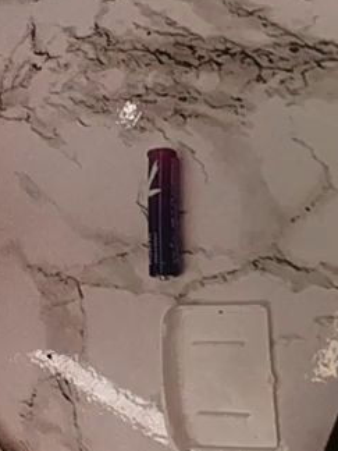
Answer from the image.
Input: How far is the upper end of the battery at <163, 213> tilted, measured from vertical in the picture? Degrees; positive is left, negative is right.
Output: 1
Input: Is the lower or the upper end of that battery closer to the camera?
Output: the lower end
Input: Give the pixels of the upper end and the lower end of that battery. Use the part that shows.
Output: <164, 148> and <165, 279>
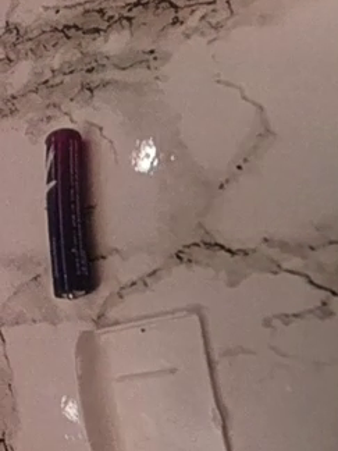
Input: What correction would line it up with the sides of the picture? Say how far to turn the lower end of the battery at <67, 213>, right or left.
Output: turn it 4° left
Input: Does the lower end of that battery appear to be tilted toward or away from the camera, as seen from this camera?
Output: toward the camera
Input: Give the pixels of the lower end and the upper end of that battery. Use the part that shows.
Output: <76, 298> and <64, 128>
